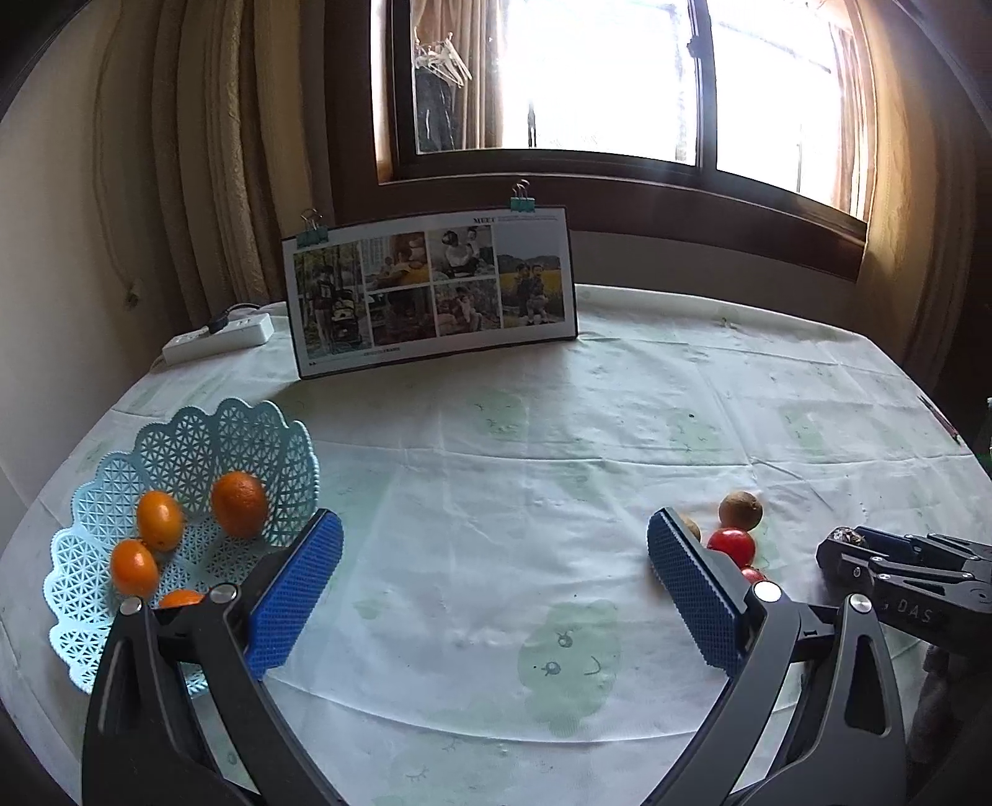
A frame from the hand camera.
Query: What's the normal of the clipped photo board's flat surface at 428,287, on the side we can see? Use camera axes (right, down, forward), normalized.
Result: [0.22, 0.27, -0.94]
